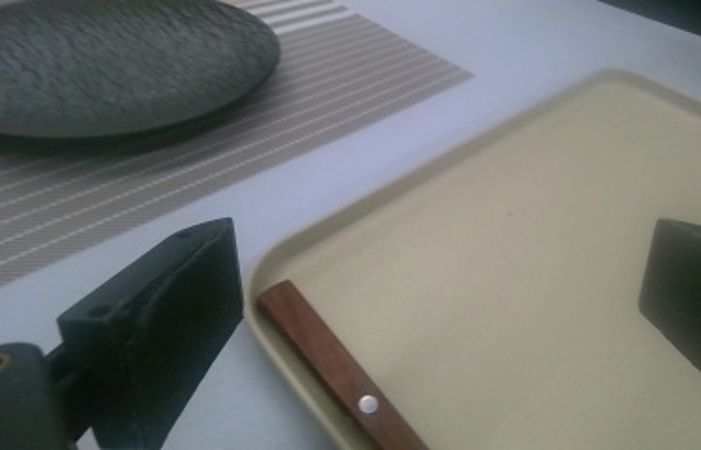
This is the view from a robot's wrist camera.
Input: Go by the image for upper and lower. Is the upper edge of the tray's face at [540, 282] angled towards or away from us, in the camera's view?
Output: away
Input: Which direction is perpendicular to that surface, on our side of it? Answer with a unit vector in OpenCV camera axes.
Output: (0.03, -0.67, -0.74)
